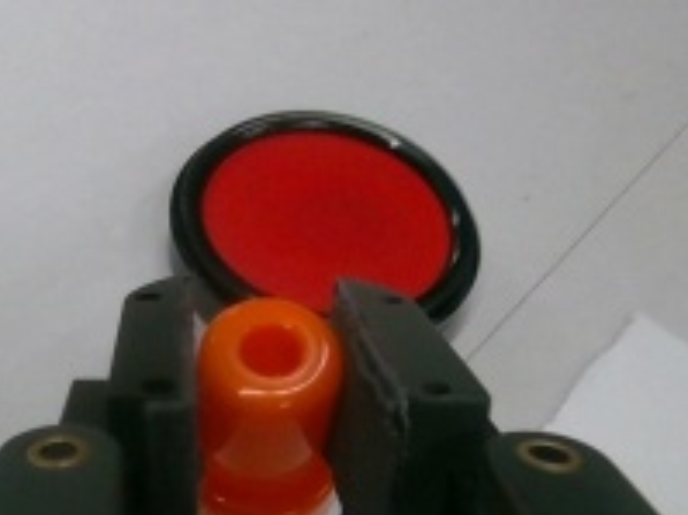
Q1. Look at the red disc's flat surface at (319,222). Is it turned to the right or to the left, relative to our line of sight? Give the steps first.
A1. Normal (right, down, forward): x=0.23, y=-0.66, z=-0.72
Result: to the right

